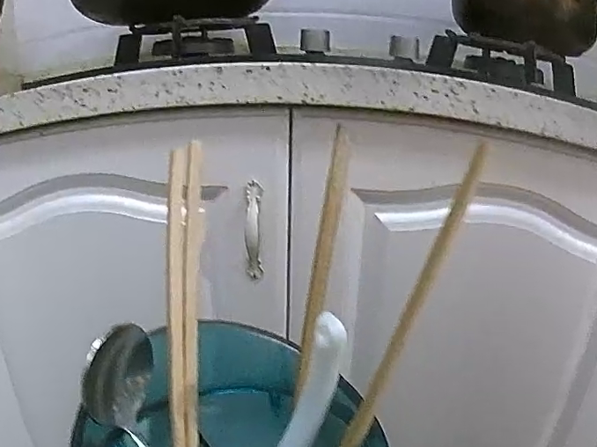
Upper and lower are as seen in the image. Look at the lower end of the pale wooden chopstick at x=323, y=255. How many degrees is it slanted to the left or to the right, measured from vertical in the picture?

To the left by 10°.

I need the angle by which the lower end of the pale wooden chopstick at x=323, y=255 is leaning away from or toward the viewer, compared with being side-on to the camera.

Toward the viewer by 5°.

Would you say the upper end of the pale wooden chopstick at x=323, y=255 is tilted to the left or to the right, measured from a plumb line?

To the right.

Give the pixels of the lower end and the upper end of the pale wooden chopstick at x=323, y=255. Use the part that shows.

x=299, y=386 and x=346, y=125

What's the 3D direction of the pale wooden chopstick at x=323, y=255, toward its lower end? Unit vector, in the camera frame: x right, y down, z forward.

(-0.17, 0.98, -0.14)

